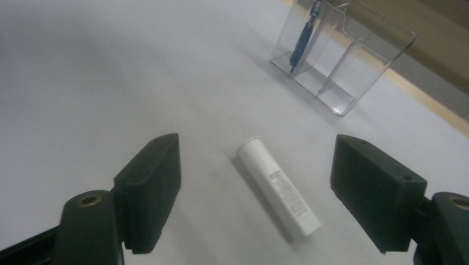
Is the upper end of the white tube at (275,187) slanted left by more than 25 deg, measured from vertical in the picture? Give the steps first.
Ends: upper (245,143); lower (309,235)
Result: yes
